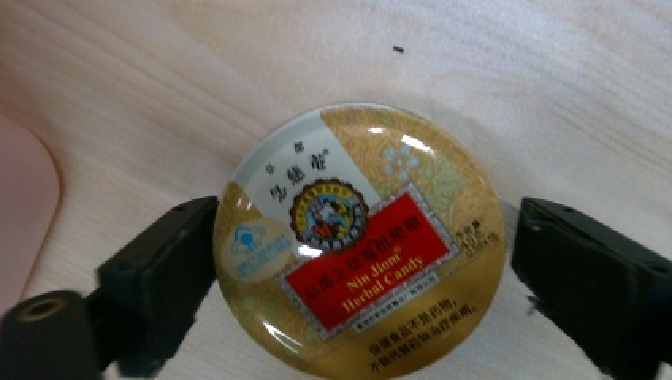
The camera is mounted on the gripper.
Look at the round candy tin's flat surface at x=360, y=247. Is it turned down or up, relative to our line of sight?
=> down
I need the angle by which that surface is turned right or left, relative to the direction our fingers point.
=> left by 2 deg
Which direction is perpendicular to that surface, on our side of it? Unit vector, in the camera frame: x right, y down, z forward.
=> [-0.03, 0.19, -0.98]
